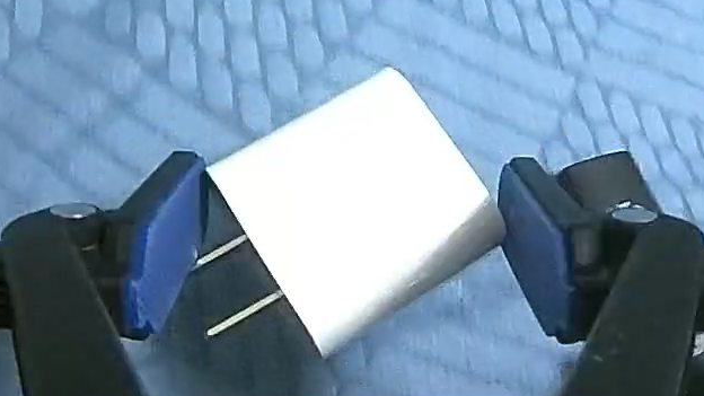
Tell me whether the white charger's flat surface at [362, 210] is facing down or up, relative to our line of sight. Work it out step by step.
Normal (right, down, forward): (0.07, -0.30, -0.95)
Result: Up
